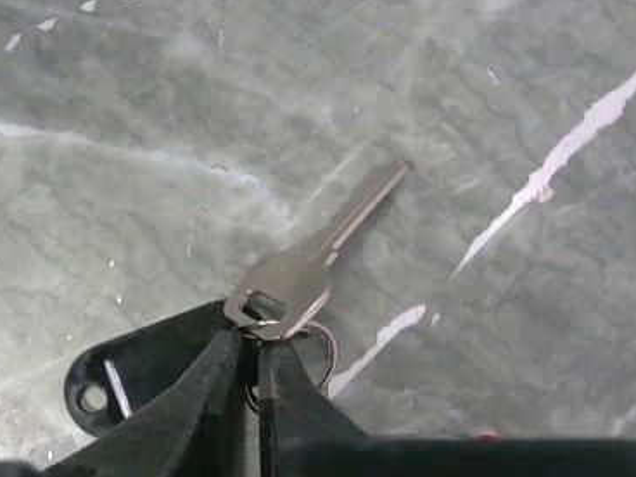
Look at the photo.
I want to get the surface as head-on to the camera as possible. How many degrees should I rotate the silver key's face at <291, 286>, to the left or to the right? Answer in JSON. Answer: {"turn": "right", "degrees": 5}
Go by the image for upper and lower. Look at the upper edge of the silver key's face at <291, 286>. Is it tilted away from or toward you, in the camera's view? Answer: Away
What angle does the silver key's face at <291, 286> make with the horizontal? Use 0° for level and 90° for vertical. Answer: 23°
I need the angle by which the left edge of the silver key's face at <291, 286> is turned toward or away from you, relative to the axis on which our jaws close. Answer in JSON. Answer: {"direction": "away", "degrees": 5}
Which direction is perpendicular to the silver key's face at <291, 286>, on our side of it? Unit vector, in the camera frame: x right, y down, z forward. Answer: x=-0.04, y=-0.45, z=-0.89
